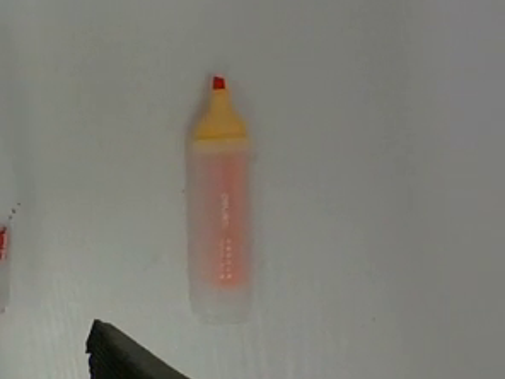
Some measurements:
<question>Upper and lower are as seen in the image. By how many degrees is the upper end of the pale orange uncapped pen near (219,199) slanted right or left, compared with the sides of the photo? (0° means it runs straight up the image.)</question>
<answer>Left by 1°</answer>
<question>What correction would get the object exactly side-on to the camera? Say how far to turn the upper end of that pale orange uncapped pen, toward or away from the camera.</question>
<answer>Turn it away from the camera by 5°</answer>
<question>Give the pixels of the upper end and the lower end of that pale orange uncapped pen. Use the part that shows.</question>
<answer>(217,75) and (220,321)</answer>
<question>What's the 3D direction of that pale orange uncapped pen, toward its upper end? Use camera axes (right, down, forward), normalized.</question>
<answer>x=-0.02, y=-1.00, z=-0.07</answer>
